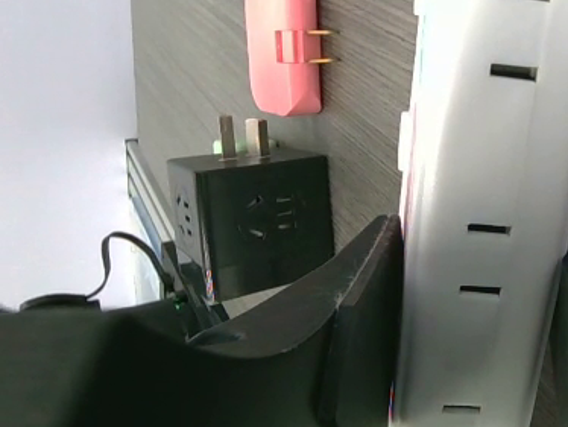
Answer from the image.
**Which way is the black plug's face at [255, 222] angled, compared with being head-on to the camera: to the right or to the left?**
to the right

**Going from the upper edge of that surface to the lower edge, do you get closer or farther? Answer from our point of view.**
farther

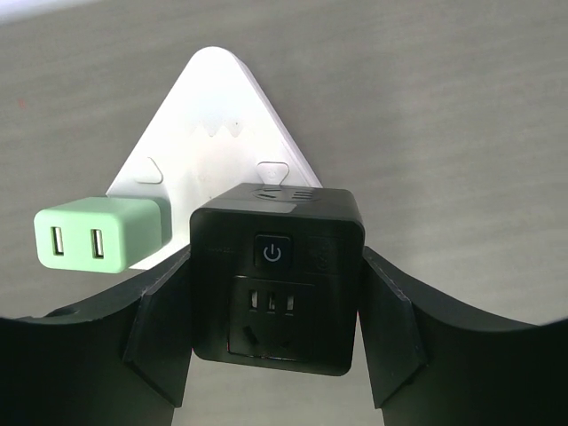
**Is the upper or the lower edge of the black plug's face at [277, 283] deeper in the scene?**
the lower edge

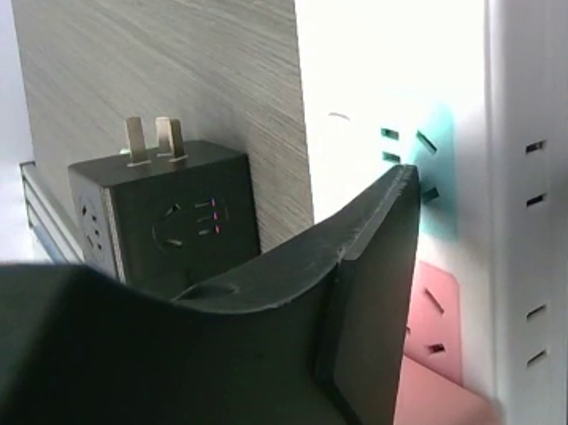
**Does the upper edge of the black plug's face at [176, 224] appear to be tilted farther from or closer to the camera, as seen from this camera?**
closer to the camera

